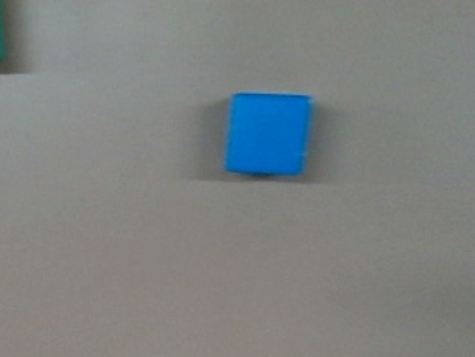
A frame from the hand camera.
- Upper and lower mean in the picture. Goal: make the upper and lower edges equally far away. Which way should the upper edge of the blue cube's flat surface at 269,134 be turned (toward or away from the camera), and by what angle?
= Turn it away from the camera by 2 deg.
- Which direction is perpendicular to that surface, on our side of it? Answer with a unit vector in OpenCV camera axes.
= (-0.02, 0.09, -1.00)
